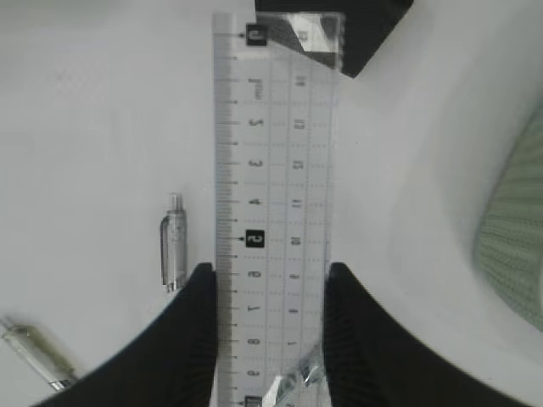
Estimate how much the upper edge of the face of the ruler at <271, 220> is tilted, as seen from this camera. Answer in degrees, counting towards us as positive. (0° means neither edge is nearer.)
16
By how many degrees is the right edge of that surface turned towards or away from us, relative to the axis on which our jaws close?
1 degree towards.
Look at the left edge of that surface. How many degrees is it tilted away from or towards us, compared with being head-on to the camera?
1 degree towards.
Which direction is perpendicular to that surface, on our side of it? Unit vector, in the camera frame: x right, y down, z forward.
x=0.01, y=0.24, z=-0.97
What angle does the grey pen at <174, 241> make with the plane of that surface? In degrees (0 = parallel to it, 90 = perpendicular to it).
12 degrees.
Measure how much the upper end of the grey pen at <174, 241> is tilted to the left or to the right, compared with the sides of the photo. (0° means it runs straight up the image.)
0 degrees.
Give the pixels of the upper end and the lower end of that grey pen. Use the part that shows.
<174, 193> and <174, 291>
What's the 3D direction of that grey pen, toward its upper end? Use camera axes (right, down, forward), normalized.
x=0.00, y=-1.00, z=-0.03
